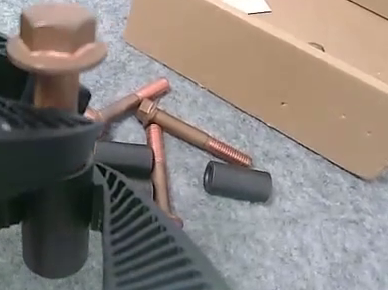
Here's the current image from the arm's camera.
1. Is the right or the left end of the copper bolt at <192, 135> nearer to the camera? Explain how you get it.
Ends: left <139, 107>; right <250, 165>
Axis, right to left (right, down, forward): x=-0.87, y=-0.46, z=-0.16
Result: the left end
